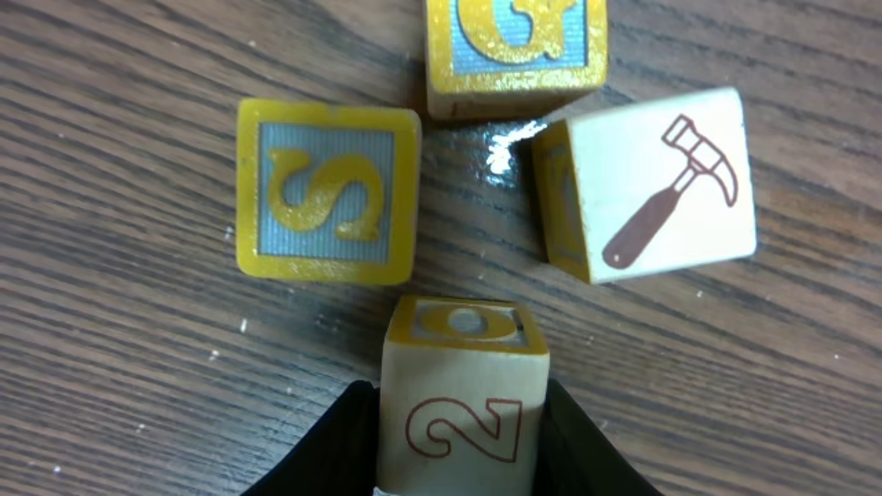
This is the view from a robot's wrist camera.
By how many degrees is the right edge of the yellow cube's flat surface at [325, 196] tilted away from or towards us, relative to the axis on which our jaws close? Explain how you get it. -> Normal (right, down, forward): (0.04, 0.15, -0.99)
Line between the fingertips: (1.00, 0.01, 0.00)
Result: 2 degrees away from us
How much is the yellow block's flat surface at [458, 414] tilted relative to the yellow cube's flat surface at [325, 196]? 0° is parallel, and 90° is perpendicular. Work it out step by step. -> Normal (right, down, forward): (-0.01, 0.09, -1.00)
Other normal: (0.04, 0.15, -0.99)
Result: 4 degrees
